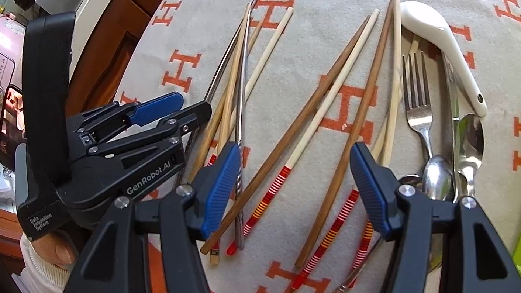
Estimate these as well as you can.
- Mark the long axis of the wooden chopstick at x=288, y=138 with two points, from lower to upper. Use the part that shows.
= x=202, y=252 and x=369, y=17
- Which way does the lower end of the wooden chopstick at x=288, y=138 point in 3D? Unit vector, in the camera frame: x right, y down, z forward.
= x=-0.58, y=0.81, z=0.12
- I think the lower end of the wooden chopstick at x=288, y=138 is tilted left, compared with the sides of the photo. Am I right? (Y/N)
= Y
